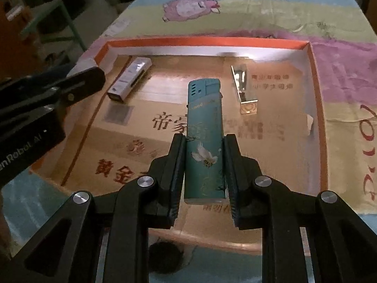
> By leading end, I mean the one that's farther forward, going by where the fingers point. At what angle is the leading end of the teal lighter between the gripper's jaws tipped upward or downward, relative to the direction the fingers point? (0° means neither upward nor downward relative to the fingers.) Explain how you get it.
Ends: upper <203, 78>; lower <205, 204>
Axis, lower to upper (right, down, forward): [0.03, -0.90, 0.44]
Fingers: [0.08, -0.50, 0.86]
Result: 34° upward
